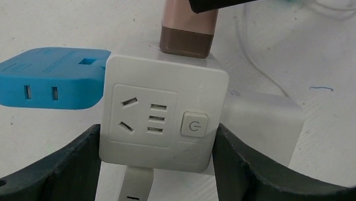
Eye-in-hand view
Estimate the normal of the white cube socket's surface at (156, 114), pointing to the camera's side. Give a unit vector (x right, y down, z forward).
x=0.05, y=0.36, z=-0.93
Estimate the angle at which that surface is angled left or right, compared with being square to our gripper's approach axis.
2 degrees right
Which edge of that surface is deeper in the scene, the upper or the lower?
lower
